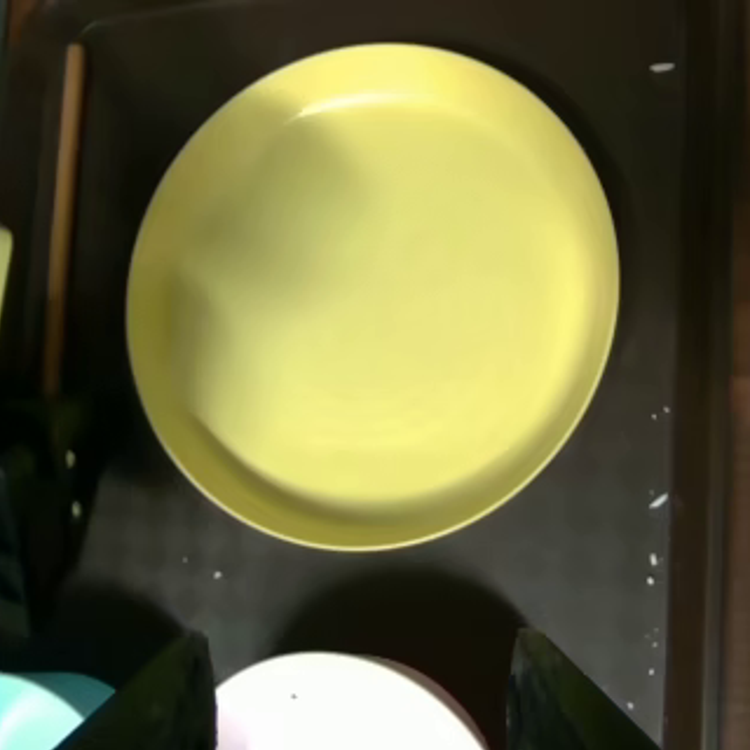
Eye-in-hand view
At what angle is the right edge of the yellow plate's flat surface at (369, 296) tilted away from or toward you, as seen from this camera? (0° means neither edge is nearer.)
Toward me by 15°
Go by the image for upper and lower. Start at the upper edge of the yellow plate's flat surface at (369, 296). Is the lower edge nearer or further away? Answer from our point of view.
Nearer
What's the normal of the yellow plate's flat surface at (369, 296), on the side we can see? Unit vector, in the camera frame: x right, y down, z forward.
(-0.25, -0.10, -0.96)
